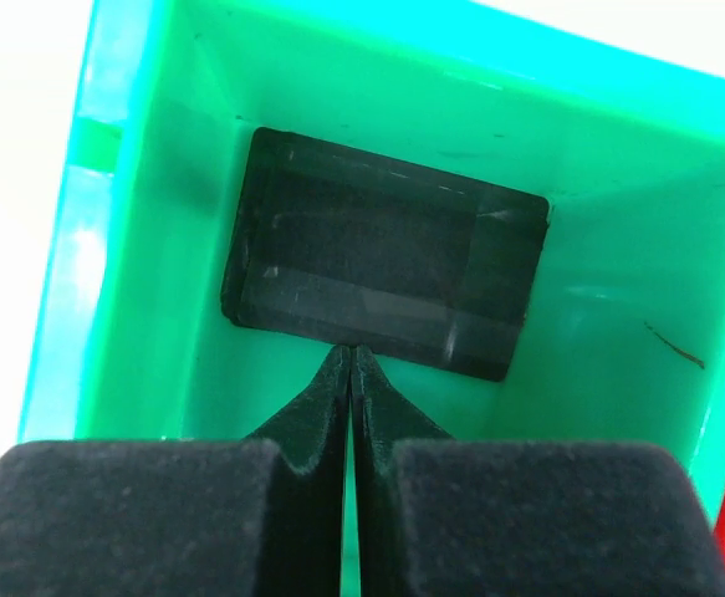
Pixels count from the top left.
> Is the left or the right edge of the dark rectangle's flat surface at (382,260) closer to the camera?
left
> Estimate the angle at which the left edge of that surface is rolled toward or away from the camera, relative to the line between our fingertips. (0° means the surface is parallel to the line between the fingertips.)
toward by 6 degrees
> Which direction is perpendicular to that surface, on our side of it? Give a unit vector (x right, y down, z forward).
(0.13, 0.10, -0.99)
